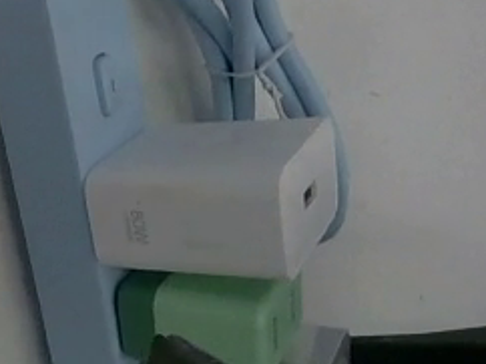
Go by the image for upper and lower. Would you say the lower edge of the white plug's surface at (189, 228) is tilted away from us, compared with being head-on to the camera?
yep
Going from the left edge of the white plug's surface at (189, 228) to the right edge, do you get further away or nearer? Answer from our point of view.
nearer
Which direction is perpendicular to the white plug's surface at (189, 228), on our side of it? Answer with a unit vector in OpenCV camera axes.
[-0.30, 0.35, -0.89]
